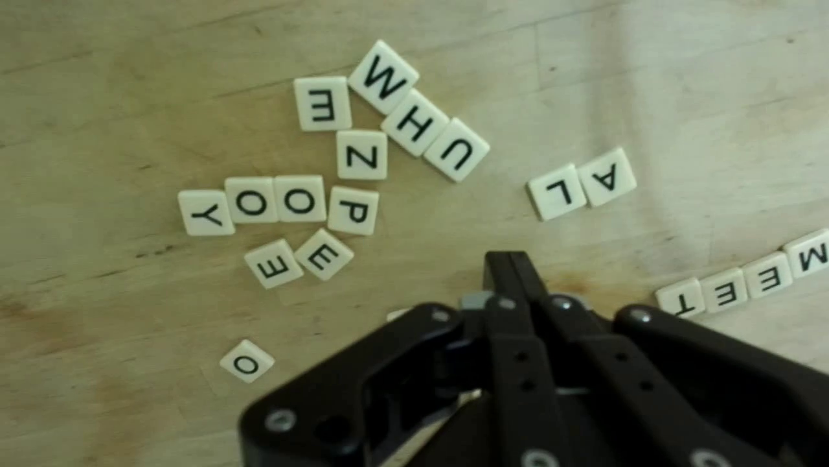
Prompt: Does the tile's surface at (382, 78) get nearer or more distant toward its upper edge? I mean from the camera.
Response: nearer

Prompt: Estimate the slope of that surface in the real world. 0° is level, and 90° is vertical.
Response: 1°

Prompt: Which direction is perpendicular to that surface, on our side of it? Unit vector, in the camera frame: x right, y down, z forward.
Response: (0.02, 0.48, -0.88)

